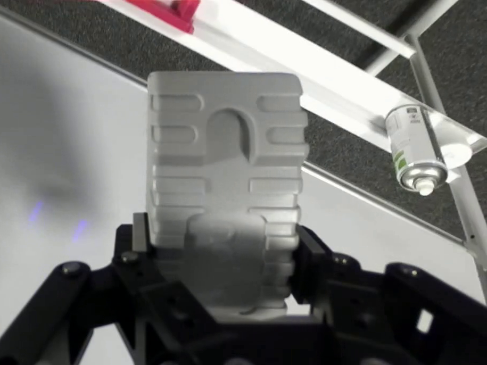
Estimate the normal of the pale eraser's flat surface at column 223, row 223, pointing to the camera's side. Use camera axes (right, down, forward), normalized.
[0.29, 0.21, -0.93]

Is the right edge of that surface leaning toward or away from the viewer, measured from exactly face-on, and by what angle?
15 degrees away from the viewer

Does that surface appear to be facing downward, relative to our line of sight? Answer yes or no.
yes

